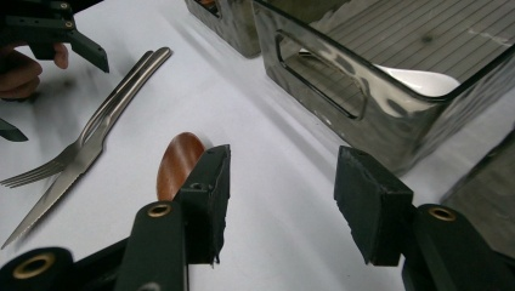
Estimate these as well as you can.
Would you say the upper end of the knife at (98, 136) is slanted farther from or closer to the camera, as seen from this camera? farther from the camera
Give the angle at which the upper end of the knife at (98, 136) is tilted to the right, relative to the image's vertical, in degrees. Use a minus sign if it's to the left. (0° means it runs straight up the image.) 37
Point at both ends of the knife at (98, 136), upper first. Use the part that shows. (165, 45) and (12, 251)
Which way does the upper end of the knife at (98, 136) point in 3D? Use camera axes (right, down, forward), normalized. (0.31, -0.82, 0.48)
